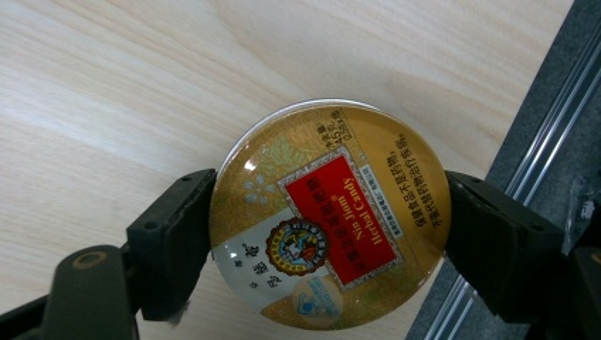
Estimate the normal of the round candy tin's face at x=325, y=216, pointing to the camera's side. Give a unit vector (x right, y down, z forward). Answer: (0.08, 0.22, -0.97)
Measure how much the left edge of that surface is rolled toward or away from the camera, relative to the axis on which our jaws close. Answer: 4° toward the camera
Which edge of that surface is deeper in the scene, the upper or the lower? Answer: The lower edge
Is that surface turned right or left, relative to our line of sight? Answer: Right
